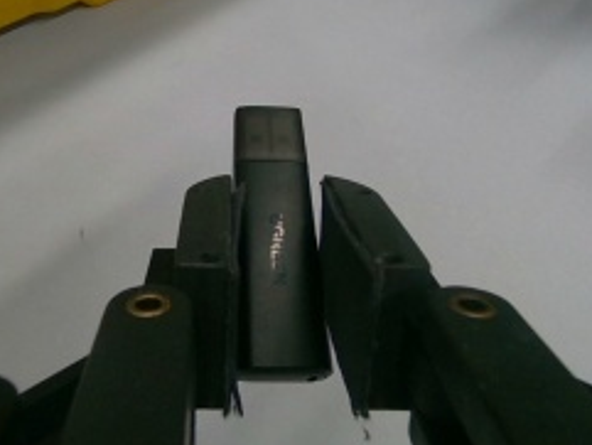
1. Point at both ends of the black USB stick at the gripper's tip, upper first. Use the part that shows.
x=271, y=106 and x=287, y=380
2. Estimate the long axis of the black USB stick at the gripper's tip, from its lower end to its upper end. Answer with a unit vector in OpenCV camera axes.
x=-0.06, y=-0.93, z=0.36
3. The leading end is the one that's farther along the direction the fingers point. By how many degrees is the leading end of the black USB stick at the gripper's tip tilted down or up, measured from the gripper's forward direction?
48° up
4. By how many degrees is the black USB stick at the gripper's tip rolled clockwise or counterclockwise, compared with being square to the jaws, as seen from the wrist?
1° counterclockwise
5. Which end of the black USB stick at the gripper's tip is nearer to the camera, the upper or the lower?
lower
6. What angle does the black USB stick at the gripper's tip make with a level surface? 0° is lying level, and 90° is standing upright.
12°
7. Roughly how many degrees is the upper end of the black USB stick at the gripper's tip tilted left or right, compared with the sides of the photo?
3° left
